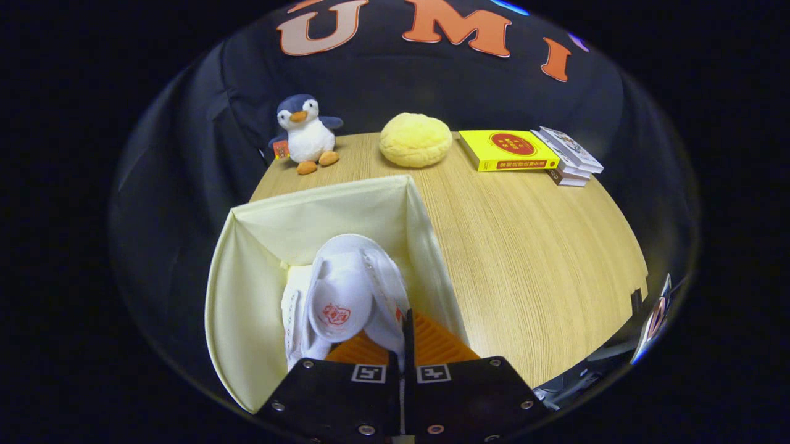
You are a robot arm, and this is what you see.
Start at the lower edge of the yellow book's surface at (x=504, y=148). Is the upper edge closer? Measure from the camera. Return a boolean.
false
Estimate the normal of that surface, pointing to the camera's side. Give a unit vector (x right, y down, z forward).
x=-0.16, y=-0.56, z=-0.81
